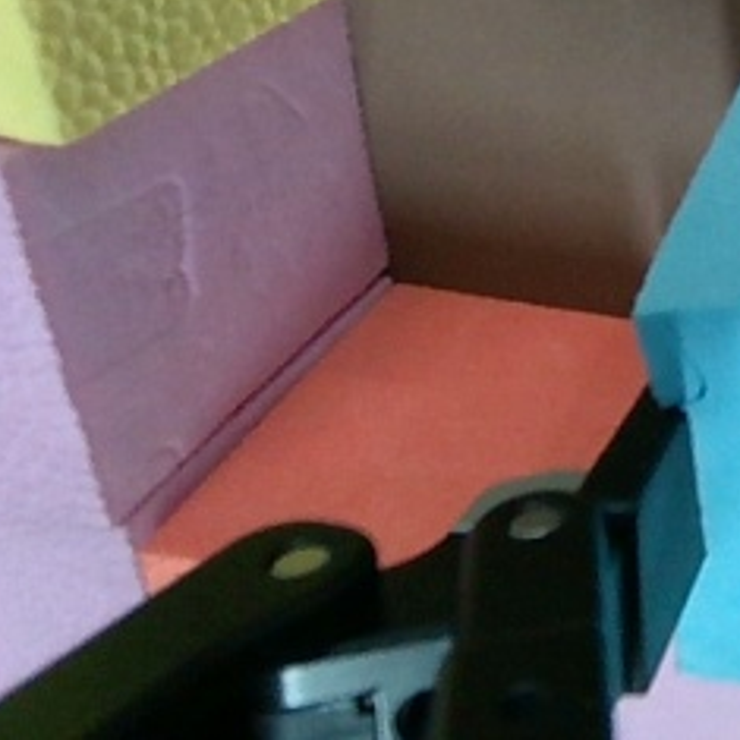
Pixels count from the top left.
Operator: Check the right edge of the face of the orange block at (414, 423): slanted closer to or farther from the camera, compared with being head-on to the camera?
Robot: Closer.
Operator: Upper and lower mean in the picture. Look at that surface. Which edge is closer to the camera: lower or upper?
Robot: Lower.
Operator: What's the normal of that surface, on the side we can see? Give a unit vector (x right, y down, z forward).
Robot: [-0.18, -0.78, -0.60]
